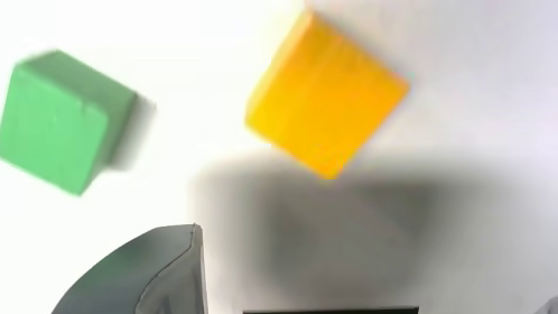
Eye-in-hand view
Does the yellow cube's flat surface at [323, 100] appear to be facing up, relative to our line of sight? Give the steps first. Normal (right, down, forward): x=0.01, y=0.33, z=-0.94
Result: no
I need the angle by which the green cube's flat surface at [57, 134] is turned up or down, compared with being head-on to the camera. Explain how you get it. Normal (right, down, forward): x=0.04, y=0.34, z=-0.94
Result: 20° down
